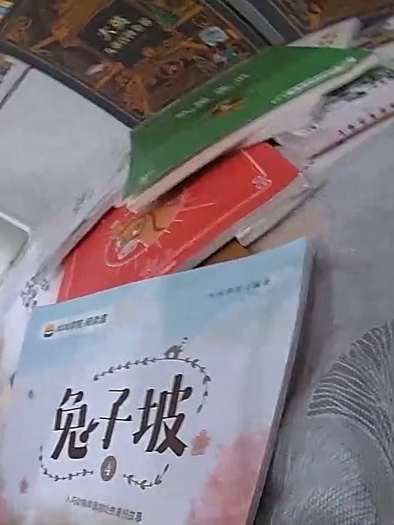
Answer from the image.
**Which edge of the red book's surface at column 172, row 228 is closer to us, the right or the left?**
the right edge

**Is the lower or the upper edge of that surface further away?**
the upper edge

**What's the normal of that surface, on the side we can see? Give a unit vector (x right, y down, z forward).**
(-0.64, -0.61, -0.47)

